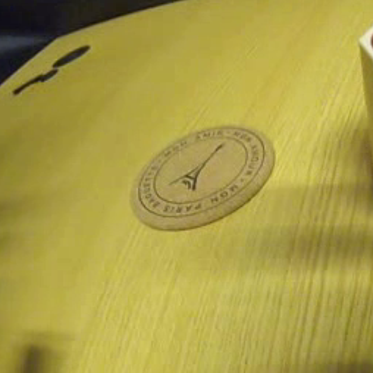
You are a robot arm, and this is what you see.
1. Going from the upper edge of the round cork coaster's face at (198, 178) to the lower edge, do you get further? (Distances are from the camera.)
nope
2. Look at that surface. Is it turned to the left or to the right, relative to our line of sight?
to the left
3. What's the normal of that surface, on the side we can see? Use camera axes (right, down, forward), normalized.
(-0.41, -0.67, -0.62)
